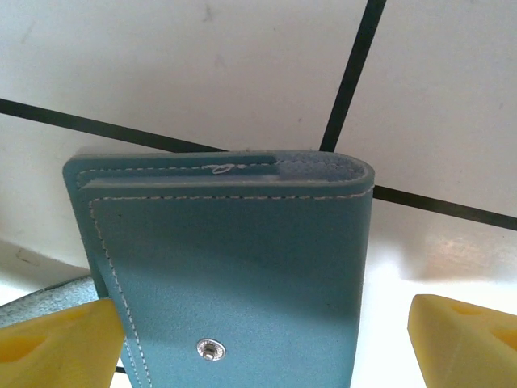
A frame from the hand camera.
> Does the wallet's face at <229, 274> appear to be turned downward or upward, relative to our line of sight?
Downward
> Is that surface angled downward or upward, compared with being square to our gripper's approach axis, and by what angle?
0 degrees
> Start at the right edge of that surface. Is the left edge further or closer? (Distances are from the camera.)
Further
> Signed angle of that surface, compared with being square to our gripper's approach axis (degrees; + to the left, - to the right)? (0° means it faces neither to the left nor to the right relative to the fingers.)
4
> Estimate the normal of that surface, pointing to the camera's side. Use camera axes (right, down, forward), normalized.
[-0.07, 0.44, -0.89]
